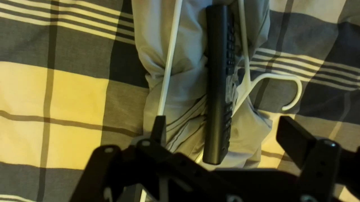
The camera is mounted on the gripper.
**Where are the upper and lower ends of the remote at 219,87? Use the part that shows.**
222,4 and 217,164

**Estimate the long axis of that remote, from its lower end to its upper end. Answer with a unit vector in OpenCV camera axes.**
[-0.01, -0.98, -0.21]

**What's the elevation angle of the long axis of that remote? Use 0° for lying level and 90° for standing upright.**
5 deg

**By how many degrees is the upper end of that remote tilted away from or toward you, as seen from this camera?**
9 deg toward

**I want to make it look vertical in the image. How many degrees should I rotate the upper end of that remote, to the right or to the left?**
turn it 2 deg left

